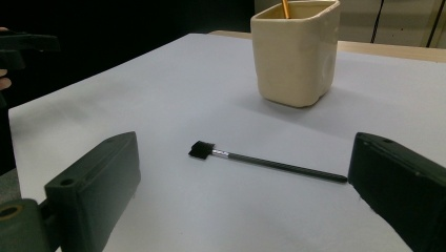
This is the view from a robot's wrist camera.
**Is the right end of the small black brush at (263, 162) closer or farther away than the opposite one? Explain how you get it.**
Ends: right (347, 180); left (190, 146)
Axis, left to right (right, down, forward): x=0.88, y=0.14, z=-0.46
Result: closer

